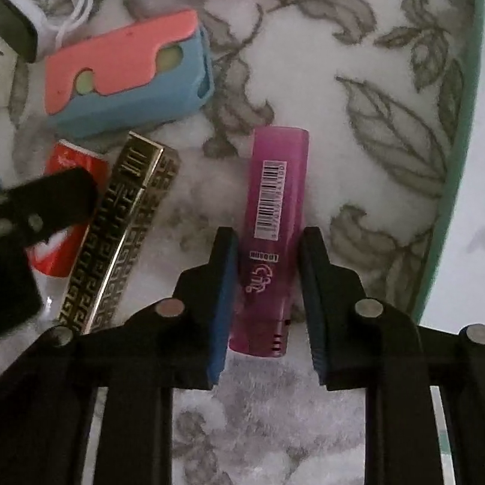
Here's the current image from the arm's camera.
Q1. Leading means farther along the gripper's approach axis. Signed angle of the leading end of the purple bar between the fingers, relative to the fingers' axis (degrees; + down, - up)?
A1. -64

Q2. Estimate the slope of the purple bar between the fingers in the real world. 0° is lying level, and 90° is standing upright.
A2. 1 degree

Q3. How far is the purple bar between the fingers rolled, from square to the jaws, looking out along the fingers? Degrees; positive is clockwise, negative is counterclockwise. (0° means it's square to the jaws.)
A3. 5

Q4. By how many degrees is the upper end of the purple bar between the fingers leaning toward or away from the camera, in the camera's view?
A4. toward by 5 degrees

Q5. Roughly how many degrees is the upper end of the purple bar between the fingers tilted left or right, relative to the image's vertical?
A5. right by 4 degrees

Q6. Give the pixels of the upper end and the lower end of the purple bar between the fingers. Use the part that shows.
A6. (279,126) and (261,356)

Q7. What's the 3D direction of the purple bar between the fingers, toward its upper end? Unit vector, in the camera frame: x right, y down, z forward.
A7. (0.08, -0.99, -0.08)

